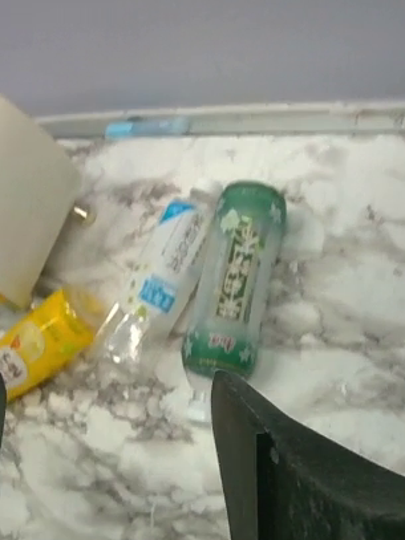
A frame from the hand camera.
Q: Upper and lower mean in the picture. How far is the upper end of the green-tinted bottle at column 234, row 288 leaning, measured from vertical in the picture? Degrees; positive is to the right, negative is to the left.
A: 14
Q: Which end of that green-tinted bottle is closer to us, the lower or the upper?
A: the lower end
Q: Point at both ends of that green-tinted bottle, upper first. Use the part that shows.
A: column 260, row 183 and column 209, row 391
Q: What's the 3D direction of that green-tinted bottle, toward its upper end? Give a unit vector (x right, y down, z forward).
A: [0.24, -0.90, 0.37]
